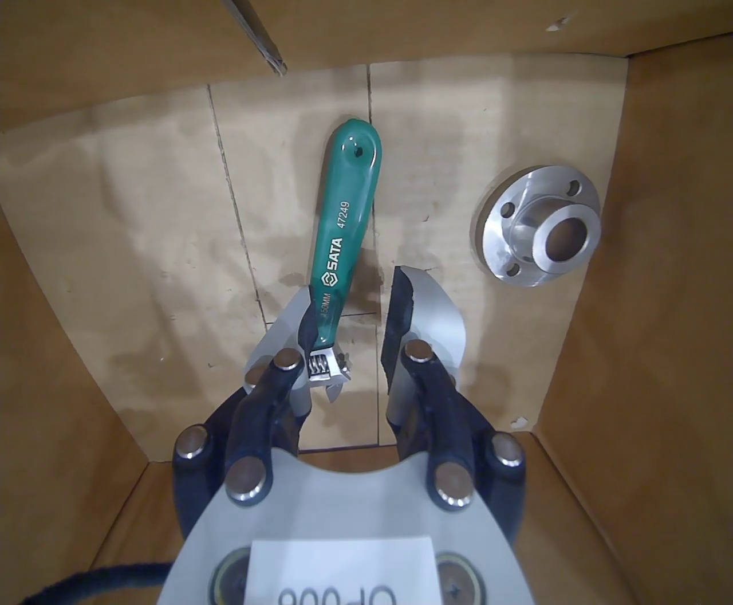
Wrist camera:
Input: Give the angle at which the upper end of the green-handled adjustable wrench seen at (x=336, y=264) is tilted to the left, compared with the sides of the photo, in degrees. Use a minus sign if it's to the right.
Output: -7
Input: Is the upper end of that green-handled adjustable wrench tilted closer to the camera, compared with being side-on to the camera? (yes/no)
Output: yes
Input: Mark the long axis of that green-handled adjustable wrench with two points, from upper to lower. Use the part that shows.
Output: (x=355, y=118) and (x=319, y=400)
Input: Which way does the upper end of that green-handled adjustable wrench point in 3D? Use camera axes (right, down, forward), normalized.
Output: x=0.17, y=-0.86, z=-0.48
